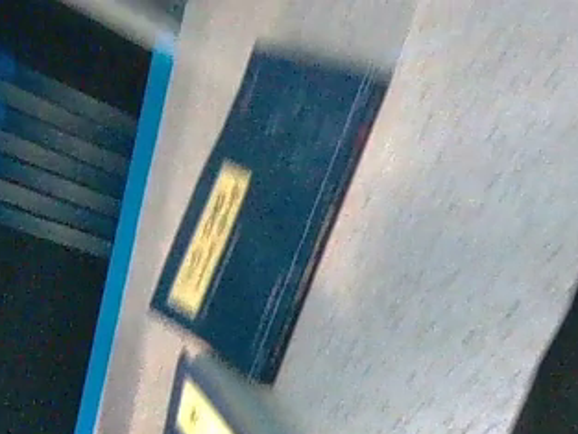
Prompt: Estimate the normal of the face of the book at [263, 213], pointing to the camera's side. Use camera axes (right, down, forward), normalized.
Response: (-0.78, -0.33, -0.53)

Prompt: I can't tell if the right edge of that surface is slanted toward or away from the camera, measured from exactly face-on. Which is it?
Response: toward

